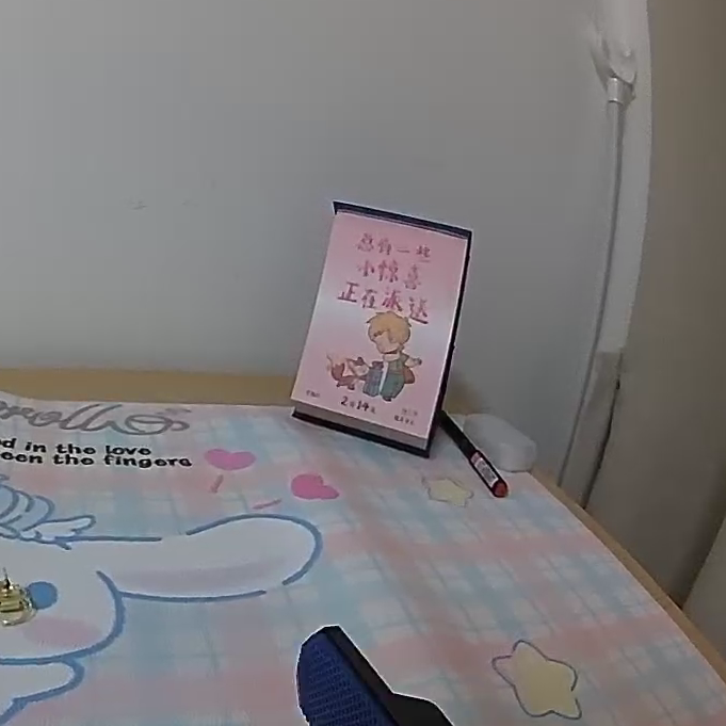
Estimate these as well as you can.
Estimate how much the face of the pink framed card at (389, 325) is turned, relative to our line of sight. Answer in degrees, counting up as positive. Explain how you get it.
Normal (right, down, forward): [-0.10, -0.24, -0.96]
Result: 17

